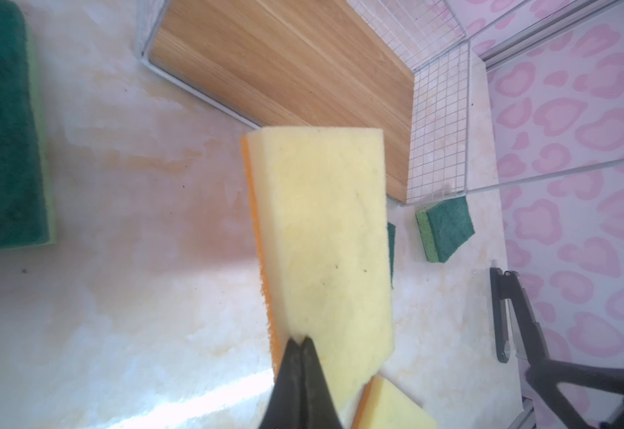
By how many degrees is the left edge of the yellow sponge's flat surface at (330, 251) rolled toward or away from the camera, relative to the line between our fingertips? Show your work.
Normal (right, down, forward): x=0.66, y=0.02, z=-0.75
Line between the fingertips: x=1.00, y=0.00, z=0.07
Result: 37° toward

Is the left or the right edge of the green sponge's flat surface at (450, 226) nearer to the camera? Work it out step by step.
Normal (right, down, forward): x=0.59, y=-0.13, z=-0.80
Result: Left

